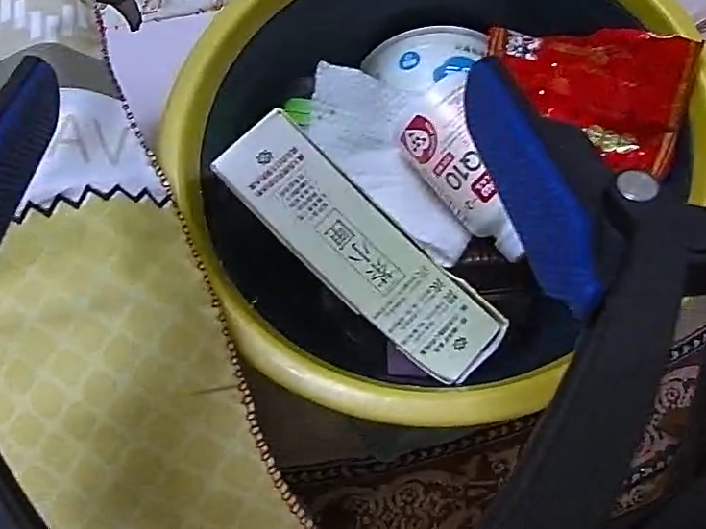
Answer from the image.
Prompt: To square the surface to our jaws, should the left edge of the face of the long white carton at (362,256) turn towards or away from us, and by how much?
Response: Turn it away from us by 4°.

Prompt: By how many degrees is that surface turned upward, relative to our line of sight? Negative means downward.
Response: -2

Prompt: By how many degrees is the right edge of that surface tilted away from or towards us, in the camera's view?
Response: Away from us by 14°.

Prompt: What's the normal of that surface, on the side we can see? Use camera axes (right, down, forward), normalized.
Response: (0.23, 0.05, -0.97)

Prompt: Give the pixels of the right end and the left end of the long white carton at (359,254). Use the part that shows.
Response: (481,365) and (243,134)

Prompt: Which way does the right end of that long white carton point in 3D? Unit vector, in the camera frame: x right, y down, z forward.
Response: (0.68, 0.71, 0.19)

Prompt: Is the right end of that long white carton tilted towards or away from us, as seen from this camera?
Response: Away from us.

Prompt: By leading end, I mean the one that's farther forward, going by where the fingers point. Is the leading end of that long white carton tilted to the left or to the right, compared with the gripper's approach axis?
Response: To the left.

